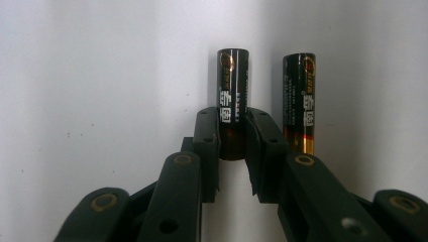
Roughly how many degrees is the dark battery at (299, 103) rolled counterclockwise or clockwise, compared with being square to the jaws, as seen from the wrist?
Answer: Counterclockwise by 3°.
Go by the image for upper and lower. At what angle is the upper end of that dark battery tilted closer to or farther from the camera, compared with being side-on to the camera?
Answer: Closer to the camera by 2°.
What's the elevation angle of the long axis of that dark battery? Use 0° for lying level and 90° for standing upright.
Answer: 2°.
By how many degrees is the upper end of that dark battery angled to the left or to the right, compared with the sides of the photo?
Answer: 0°.
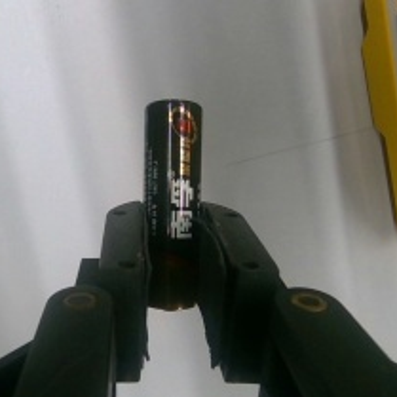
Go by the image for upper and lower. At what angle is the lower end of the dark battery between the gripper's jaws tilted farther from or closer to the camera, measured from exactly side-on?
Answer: Farther from the camera by 15°.
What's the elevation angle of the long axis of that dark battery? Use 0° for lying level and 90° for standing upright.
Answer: 10°.
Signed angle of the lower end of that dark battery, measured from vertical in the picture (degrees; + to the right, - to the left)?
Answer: -1
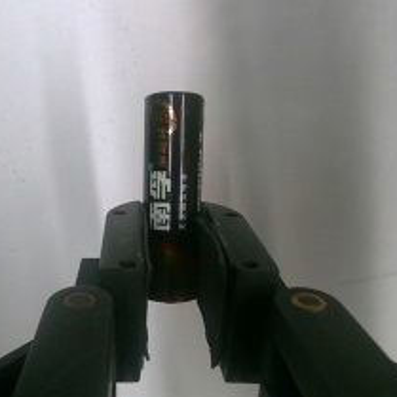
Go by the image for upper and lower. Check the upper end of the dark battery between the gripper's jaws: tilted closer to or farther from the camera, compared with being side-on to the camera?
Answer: Closer to the camera.
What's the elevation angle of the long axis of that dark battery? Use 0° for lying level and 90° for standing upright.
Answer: 14°.
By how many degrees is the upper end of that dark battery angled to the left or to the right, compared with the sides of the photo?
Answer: To the right by 2°.
